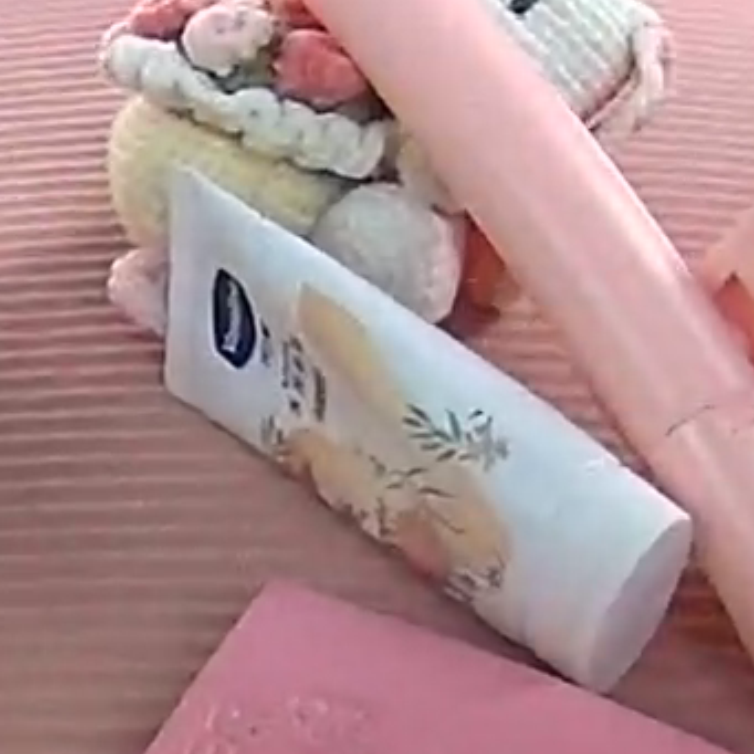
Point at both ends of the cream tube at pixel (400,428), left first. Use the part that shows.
(128,241) and (657,635)
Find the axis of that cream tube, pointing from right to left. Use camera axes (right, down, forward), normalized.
x=-0.69, y=-0.49, z=0.54
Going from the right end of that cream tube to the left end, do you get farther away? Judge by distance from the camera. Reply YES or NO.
YES
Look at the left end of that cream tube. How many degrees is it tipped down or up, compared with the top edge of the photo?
up by 37°
